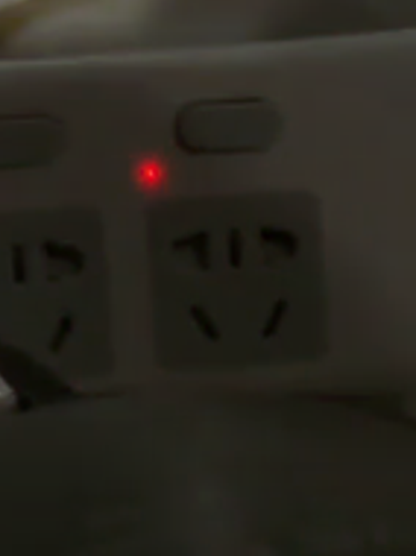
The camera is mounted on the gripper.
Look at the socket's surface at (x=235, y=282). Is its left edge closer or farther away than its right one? closer
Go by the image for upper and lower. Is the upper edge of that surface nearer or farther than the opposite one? nearer
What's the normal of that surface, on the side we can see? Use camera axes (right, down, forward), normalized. x=0.43, y=0.16, z=-0.89
